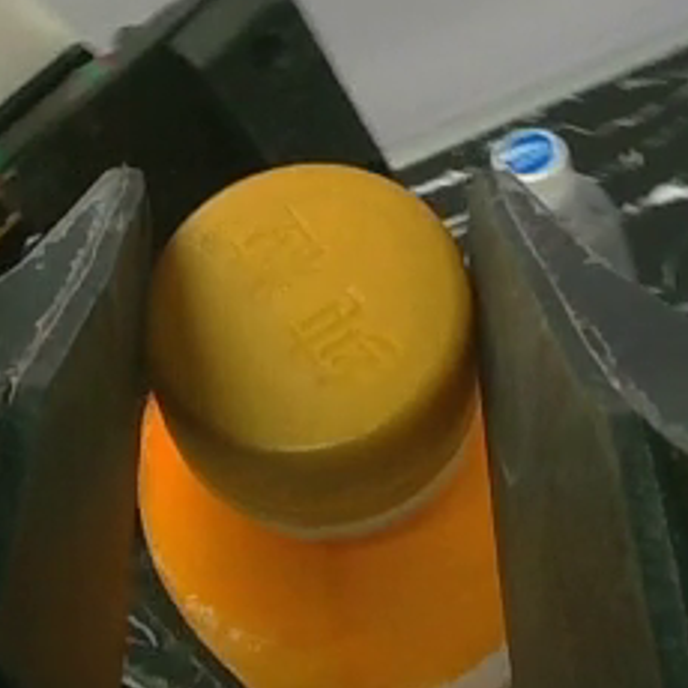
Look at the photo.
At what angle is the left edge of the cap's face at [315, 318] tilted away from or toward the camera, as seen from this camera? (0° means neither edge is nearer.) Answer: 7° away
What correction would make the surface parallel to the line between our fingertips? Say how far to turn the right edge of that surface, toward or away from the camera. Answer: turn it 5° away from the camera
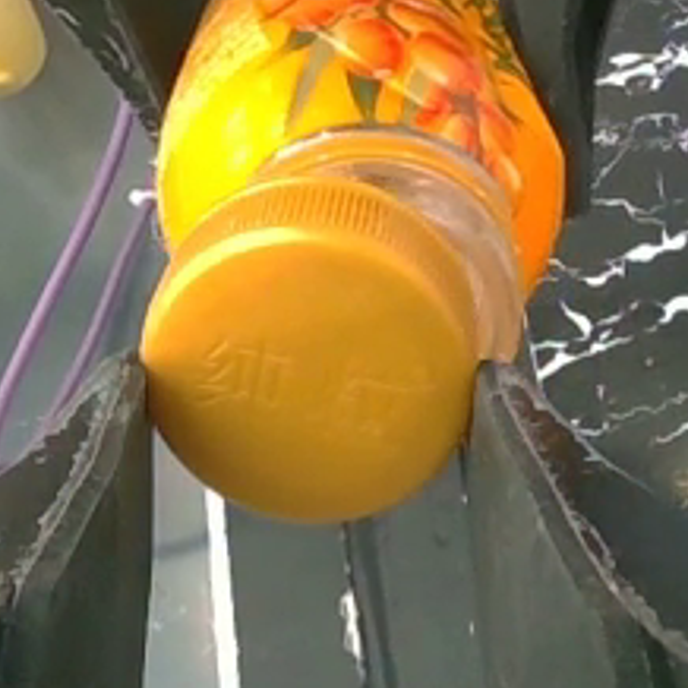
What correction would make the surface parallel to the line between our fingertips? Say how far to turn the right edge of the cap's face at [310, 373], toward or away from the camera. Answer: turn it 4° away from the camera
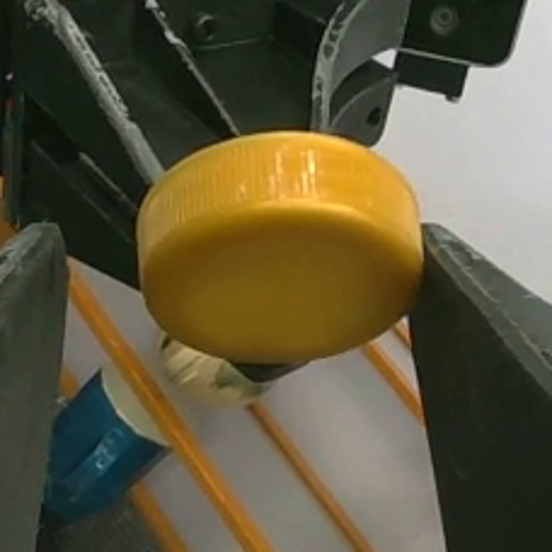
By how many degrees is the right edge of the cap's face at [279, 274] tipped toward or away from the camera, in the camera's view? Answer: 1° away
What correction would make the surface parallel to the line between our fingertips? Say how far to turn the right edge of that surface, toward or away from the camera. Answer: turn it 1° away from the camera
